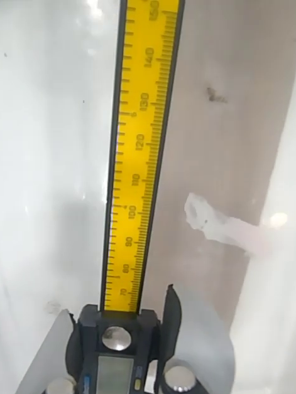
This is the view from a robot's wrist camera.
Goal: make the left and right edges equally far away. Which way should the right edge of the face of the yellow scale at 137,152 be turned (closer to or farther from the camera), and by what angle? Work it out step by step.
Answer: Normal (right, down, forward): (0.10, 0.16, -0.98)
Result: turn it closer to the camera by 4 degrees
